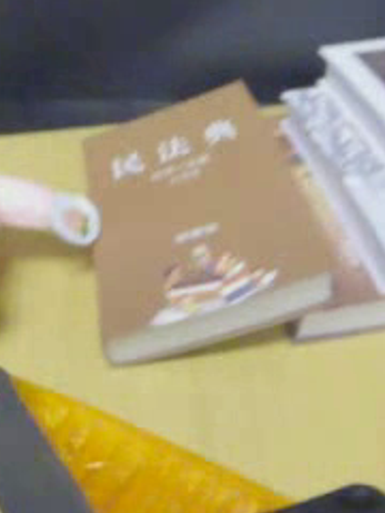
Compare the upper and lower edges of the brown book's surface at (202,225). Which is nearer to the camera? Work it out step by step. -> Normal (right, down, forward): (-0.22, -0.65, -0.72)
Result: the lower edge
